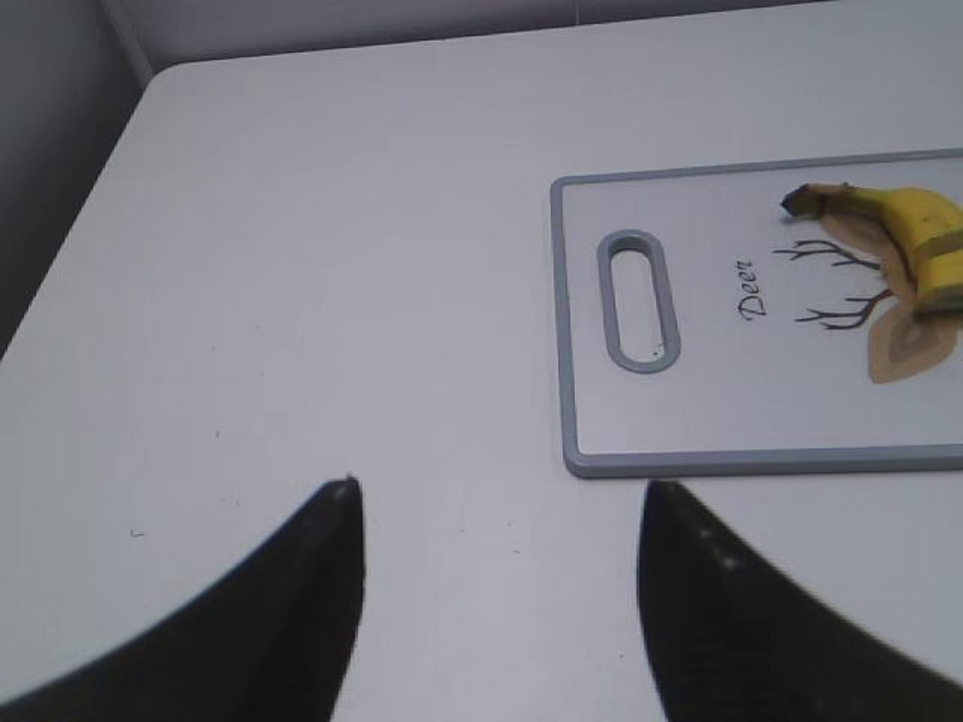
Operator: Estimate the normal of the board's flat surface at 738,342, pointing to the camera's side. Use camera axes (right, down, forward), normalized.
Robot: (-0.12, -0.61, -0.79)
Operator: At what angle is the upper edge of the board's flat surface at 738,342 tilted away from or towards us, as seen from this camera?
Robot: 39° away from us
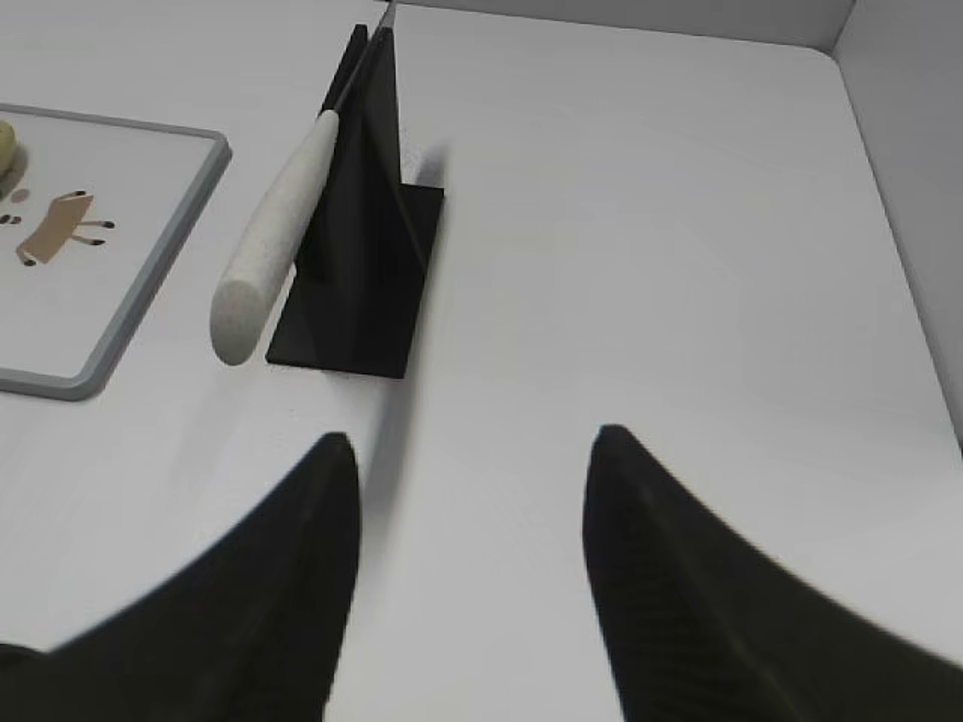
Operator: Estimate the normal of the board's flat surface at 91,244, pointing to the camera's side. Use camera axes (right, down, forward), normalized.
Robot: (0.04, -0.57, -0.82)
